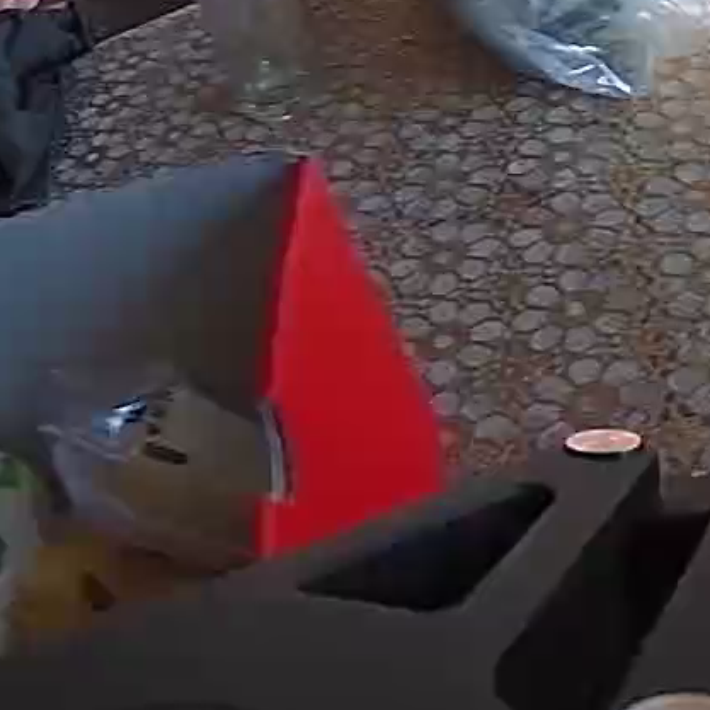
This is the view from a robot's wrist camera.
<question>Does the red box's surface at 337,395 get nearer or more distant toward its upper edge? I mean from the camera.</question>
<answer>more distant</answer>
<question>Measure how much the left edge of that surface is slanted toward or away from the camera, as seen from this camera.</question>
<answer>70° toward the camera</answer>
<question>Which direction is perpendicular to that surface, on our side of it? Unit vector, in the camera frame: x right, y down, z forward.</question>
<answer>[0.92, -0.23, -0.31]</answer>
